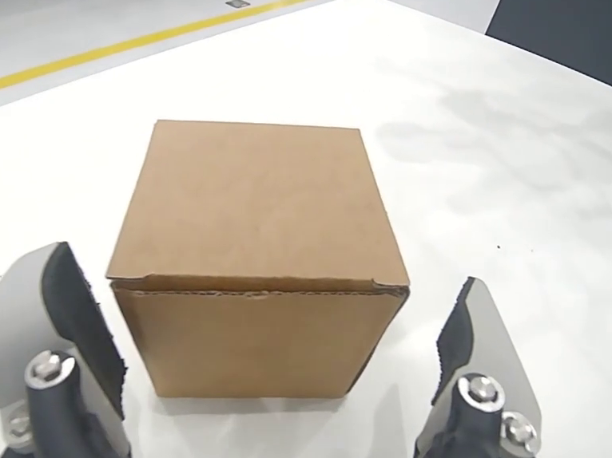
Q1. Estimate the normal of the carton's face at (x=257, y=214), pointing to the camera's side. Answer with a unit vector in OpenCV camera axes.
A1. (0.14, -0.70, -0.70)

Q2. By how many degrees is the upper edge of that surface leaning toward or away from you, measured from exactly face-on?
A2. away by 47 degrees

